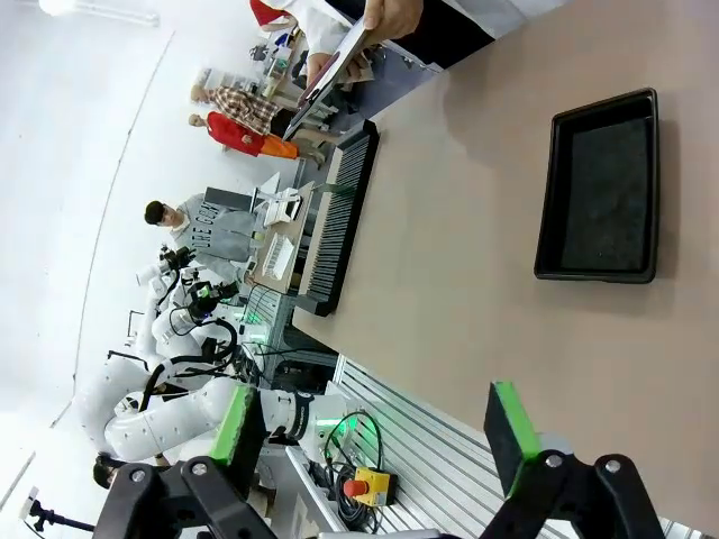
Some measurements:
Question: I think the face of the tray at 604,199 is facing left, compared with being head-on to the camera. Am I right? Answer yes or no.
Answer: Yes

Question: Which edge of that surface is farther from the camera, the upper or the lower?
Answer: Upper

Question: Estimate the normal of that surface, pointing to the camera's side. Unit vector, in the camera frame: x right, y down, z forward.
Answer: x=-0.89, y=-0.25, z=-0.38

